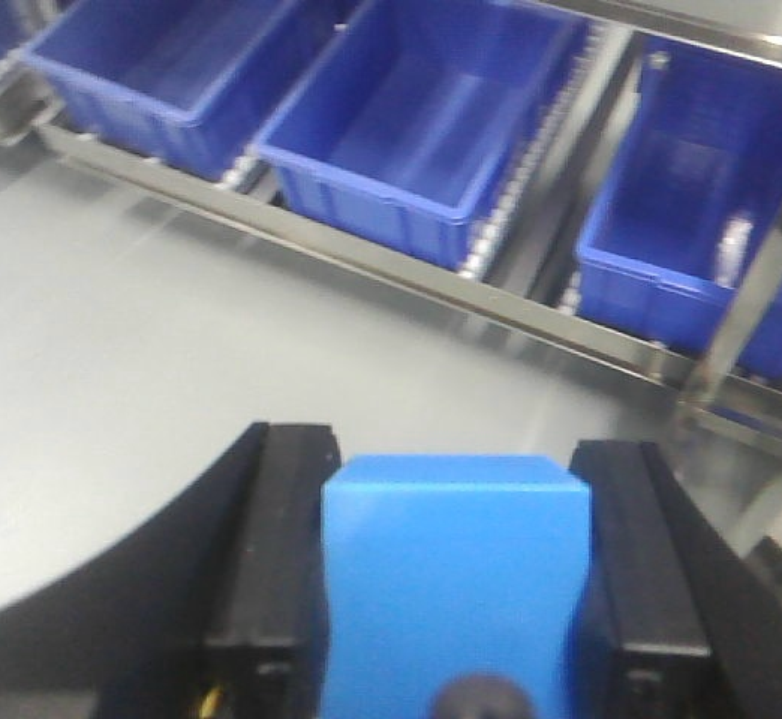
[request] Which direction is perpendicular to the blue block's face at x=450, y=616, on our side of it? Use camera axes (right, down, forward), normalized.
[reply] [-0.02, 0.02, -1.00]
